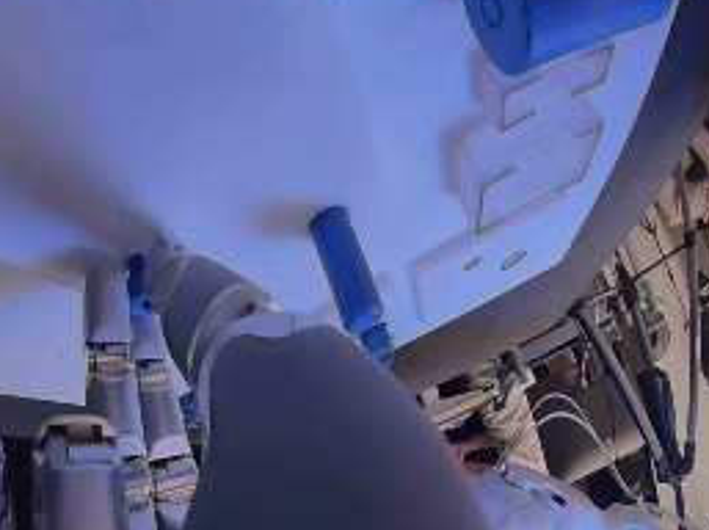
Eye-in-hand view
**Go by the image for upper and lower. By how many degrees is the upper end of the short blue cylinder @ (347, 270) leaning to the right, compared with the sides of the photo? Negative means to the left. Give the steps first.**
Ends: upper (324, 211); lower (367, 330)
Result: -20

